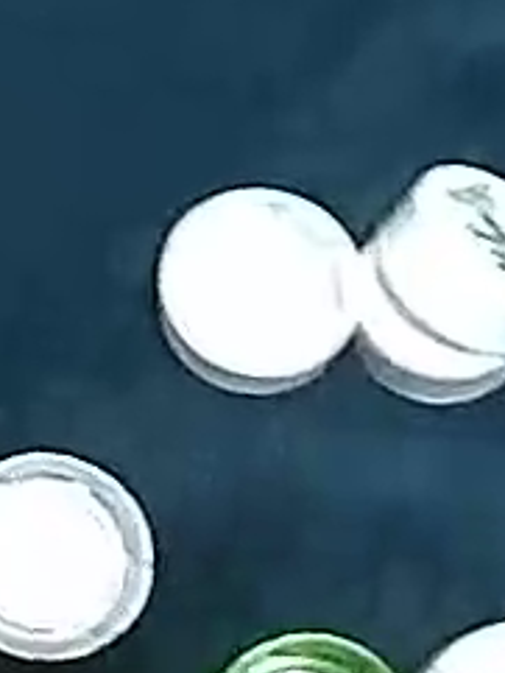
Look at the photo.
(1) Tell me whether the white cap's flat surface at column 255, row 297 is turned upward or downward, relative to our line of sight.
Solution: up
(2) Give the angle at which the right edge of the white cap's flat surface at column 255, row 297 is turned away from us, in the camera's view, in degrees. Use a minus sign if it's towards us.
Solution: 8
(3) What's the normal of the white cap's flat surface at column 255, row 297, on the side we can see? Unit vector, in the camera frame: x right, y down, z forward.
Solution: x=0.12, y=-0.38, z=-0.92
